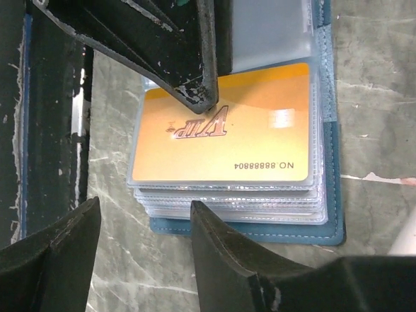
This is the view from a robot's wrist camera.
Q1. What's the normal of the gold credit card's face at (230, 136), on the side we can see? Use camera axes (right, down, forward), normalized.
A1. [-0.35, -0.33, -0.88]

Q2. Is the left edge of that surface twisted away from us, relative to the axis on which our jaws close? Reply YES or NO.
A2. YES

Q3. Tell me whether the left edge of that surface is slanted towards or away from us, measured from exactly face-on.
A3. Away

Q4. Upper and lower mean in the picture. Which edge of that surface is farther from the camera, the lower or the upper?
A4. Upper

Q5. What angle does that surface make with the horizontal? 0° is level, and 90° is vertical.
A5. 21 deg

